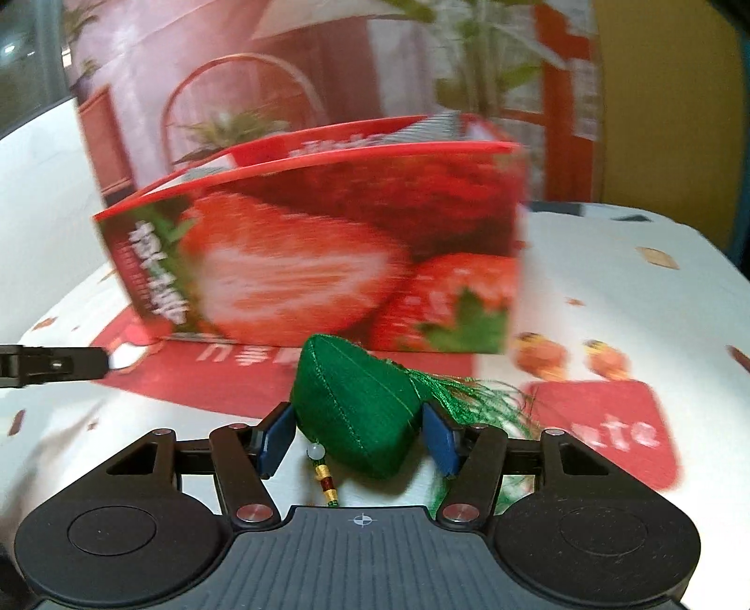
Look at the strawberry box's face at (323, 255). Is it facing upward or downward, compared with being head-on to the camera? Downward
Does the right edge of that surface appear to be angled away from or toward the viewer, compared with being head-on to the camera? Toward the viewer
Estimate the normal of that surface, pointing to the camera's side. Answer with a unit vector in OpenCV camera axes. [-0.19, 0.57, -0.80]
